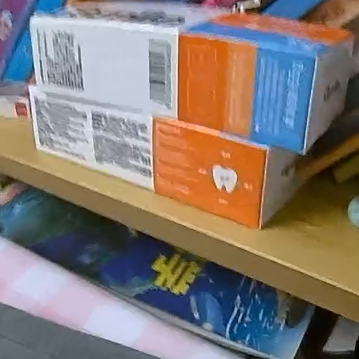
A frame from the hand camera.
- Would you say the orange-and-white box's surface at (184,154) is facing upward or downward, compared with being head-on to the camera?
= Downward.
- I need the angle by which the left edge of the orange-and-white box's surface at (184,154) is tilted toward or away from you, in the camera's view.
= Away from me by 38 deg.
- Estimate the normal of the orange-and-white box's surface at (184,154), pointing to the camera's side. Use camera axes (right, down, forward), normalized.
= x=-0.58, y=0.39, z=-0.72
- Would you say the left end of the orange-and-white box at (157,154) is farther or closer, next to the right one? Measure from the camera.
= Farther.
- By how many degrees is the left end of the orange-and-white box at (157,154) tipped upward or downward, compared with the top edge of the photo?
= Upward by 19 deg.
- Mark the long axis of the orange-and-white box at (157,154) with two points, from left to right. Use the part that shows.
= (22,111) and (292,203)
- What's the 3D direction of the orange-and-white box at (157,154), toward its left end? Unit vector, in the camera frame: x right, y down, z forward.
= x=-0.82, y=-0.31, z=0.49
